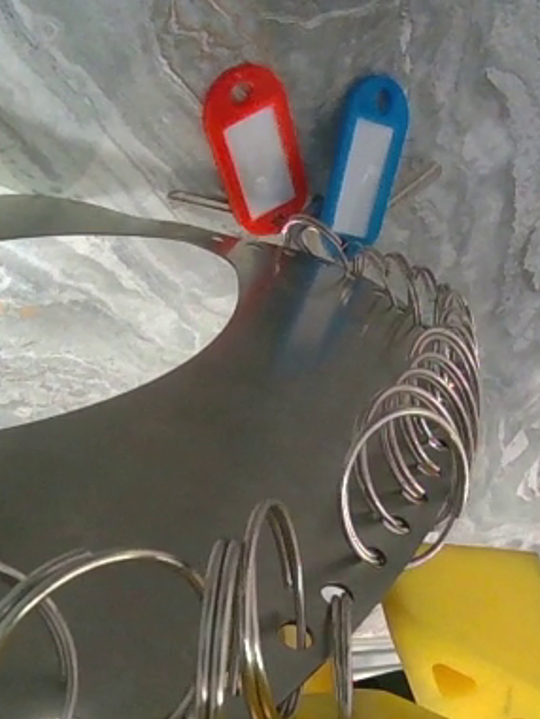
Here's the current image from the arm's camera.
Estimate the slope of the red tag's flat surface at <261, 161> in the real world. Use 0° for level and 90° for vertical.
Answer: 2°
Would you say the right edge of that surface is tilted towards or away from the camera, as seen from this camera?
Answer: away
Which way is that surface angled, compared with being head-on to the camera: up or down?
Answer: down
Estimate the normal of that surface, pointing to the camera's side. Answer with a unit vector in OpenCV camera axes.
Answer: x=0.45, y=0.64, z=-0.62
